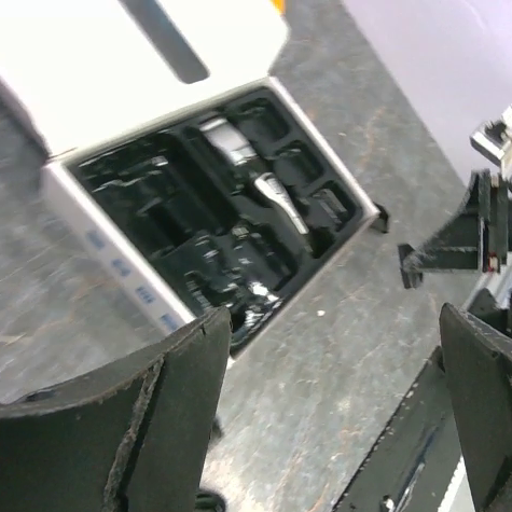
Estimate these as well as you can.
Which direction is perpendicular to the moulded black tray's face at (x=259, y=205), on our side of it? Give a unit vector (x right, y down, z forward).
(0.47, -0.39, -0.79)
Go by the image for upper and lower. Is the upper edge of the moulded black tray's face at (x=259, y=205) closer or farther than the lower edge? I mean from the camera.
farther
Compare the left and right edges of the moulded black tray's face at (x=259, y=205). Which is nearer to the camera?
the left edge
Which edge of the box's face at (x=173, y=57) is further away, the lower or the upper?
the upper edge
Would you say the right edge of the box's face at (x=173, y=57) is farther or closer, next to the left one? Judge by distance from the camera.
farther
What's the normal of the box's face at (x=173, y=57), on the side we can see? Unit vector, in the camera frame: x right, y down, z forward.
(0.52, -0.30, -0.80)
